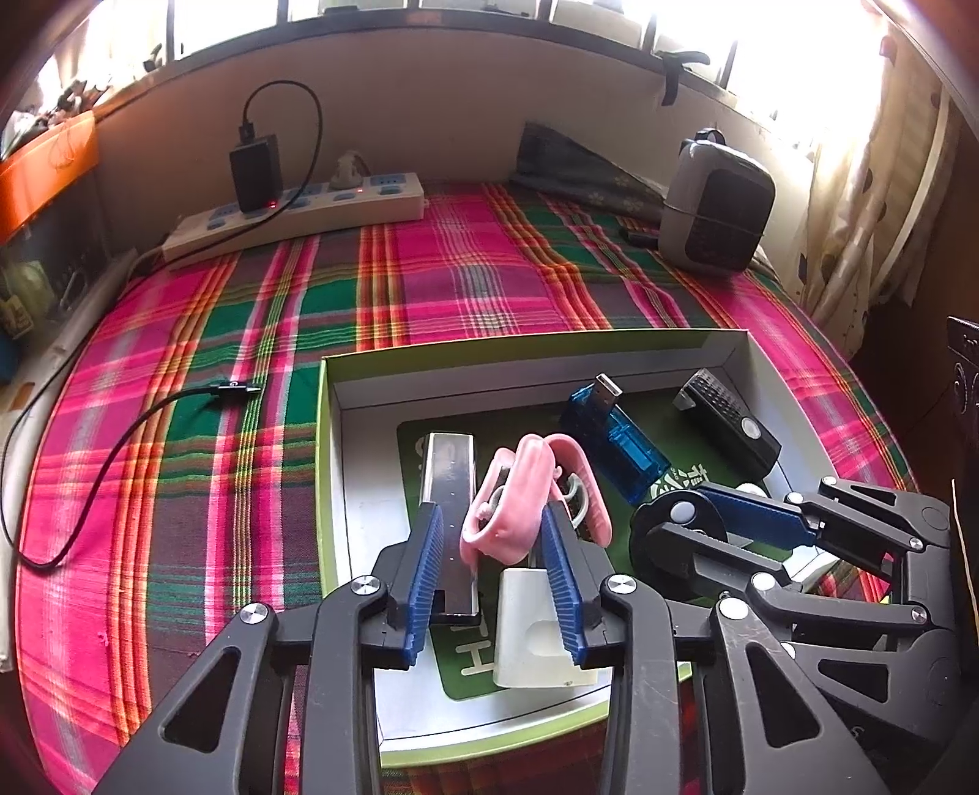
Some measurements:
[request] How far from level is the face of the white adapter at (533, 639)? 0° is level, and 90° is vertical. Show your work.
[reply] Normal (right, down, forward): [0.02, -0.51, -0.86]
Up: [0.12, -0.64, -0.76]
Result: 11 deg
